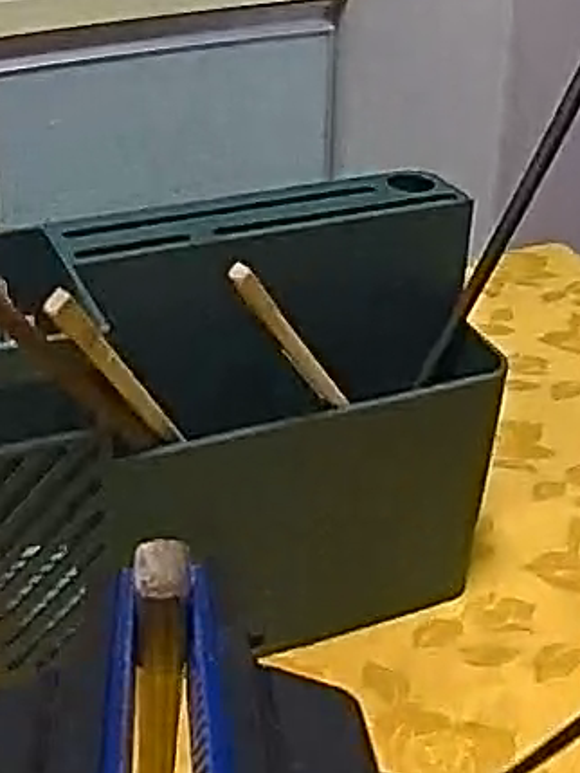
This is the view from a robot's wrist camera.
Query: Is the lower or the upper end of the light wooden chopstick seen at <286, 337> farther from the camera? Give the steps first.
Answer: Ends: upper <230, 263>; lower <342, 411>
Axis, lower to upper (right, down, forward): (-0.40, -0.50, -0.77)
Result: Lower
